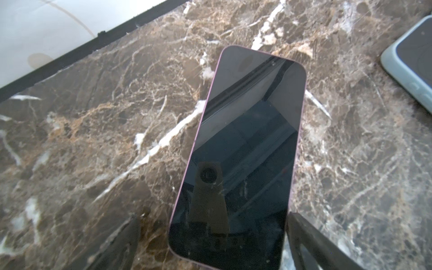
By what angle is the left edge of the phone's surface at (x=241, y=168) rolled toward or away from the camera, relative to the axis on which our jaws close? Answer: toward by 1°
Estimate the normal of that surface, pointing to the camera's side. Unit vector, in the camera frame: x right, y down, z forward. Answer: [0.04, -0.21, -0.98]
